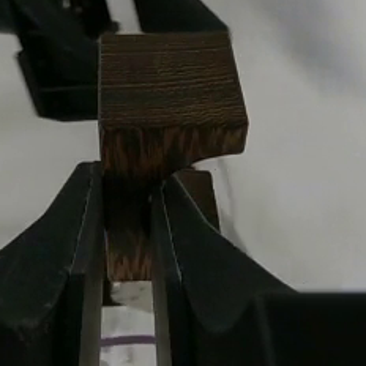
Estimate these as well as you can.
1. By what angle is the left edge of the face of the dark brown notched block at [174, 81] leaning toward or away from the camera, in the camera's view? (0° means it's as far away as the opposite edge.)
0°
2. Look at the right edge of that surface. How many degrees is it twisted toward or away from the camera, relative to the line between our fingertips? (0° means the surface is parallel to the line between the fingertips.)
toward the camera by 3°
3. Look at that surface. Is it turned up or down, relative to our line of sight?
up
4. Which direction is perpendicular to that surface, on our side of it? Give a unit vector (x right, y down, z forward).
[0.01, -0.60, -0.80]
